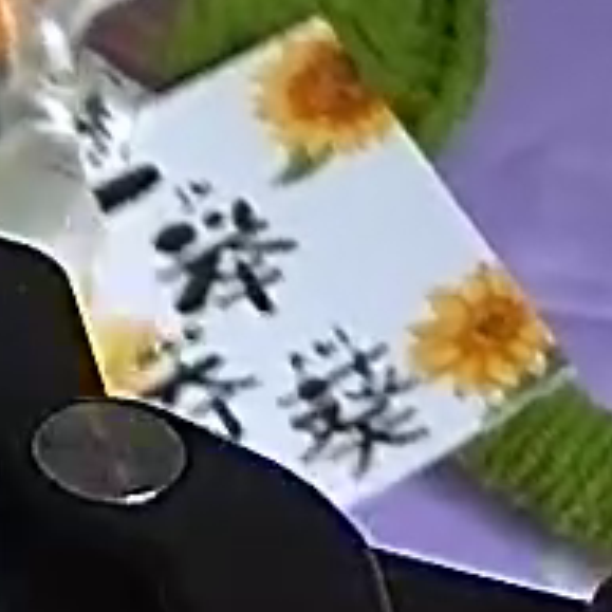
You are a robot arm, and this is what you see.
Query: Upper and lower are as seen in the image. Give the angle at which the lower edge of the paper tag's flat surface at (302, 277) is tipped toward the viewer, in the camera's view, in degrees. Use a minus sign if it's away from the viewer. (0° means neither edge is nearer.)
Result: 25
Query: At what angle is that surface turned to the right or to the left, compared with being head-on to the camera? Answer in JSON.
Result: {"direction": "right", "degrees": 3}
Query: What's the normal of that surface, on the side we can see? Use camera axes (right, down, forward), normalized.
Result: x=0.04, y=-0.41, z=-0.91
